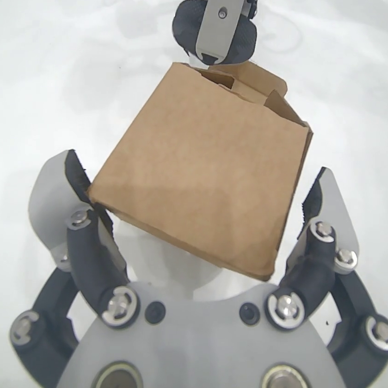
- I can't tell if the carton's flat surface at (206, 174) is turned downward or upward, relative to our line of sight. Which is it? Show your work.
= Normal (right, down, forward): [0.14, -0.24, -0.96]
Result: Up
